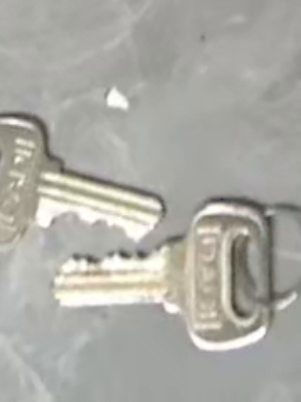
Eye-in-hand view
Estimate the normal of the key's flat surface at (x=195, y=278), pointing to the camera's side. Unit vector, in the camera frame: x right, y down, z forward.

(-0.29, -0.10, -0.95)

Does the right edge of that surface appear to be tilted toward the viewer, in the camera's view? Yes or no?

yes

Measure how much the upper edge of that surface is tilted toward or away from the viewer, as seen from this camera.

3 degrees away

